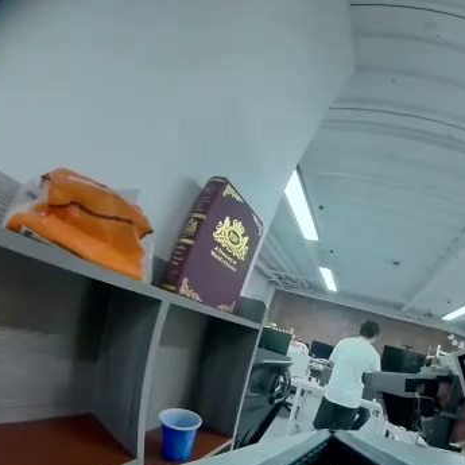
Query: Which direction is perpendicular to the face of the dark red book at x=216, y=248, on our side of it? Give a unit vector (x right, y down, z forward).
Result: [0.73, 0.00, -0.68]
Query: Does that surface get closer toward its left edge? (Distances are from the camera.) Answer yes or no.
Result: yes
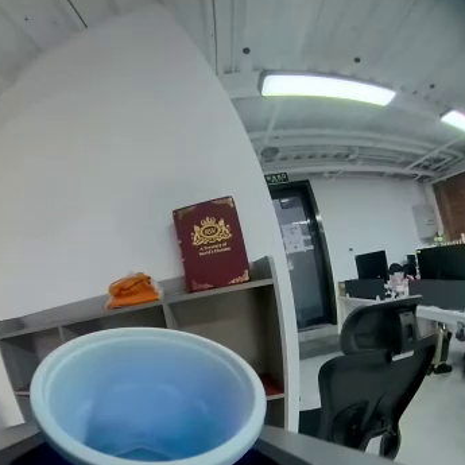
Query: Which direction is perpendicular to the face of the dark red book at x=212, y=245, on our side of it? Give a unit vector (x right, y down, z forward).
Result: [0.05, -0.26, -0.96]
